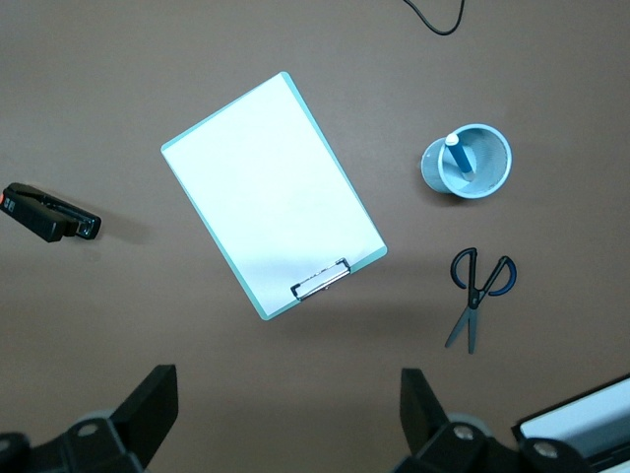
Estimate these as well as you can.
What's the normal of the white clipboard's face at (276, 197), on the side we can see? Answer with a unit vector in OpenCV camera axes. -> x=-0.05, y=0.10, z=-0.99
